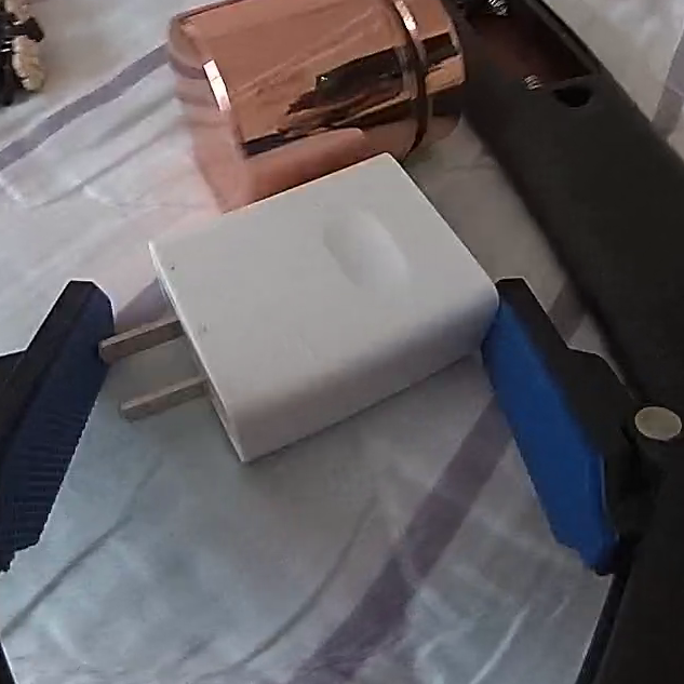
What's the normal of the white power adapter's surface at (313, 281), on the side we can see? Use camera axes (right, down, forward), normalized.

x=0.05, y=-0.42, z=-0.91

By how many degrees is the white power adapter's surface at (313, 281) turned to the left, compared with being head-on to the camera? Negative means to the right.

-1

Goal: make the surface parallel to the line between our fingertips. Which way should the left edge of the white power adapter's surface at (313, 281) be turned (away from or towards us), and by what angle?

Turn it 1 degree towards us.

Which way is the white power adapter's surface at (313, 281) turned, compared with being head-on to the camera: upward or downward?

Upward.

